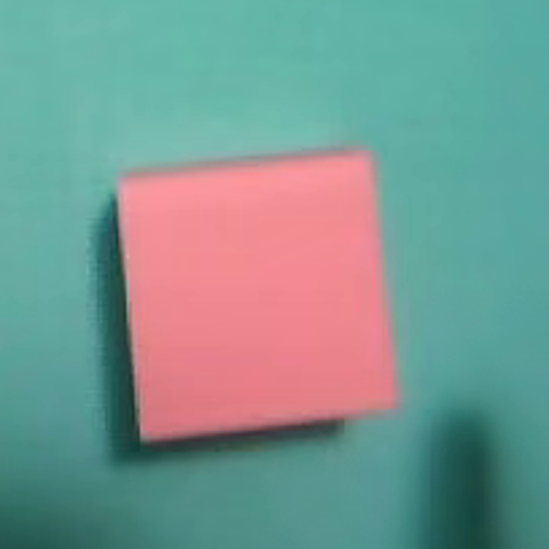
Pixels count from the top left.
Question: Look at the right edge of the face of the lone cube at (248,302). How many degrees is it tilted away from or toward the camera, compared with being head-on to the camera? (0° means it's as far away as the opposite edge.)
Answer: Away from the camera by 2 deg

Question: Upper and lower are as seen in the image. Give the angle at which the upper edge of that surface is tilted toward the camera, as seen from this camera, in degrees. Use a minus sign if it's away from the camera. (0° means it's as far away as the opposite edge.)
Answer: 7

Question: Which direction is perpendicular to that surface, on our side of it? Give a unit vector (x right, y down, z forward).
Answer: [0.06, 0.11, -0.99]

